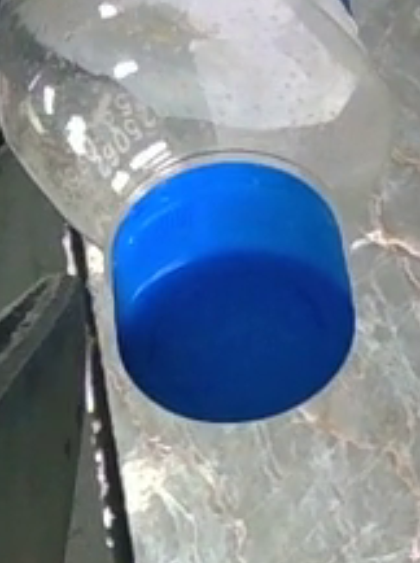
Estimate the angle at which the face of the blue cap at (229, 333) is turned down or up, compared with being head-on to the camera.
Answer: 36 degrees down
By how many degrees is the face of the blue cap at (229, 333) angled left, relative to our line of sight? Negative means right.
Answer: -7
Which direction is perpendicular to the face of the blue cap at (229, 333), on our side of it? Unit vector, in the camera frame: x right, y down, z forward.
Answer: [0.08, 0.54, -0.84]
